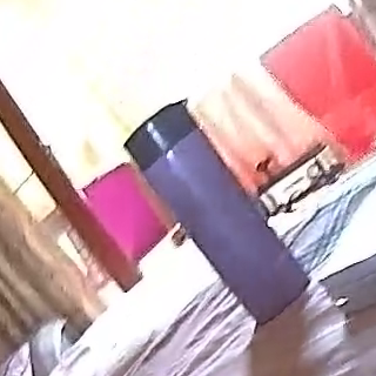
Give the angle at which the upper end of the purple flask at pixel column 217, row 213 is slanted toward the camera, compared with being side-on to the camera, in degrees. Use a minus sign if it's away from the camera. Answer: 5
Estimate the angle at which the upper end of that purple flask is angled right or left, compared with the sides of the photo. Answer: 36 degrees left
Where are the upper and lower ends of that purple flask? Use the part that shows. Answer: column 150, row 117 and column 287, row 306
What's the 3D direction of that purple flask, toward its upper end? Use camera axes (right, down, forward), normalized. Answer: x=-0.61, y=-0.79, z=-0.03
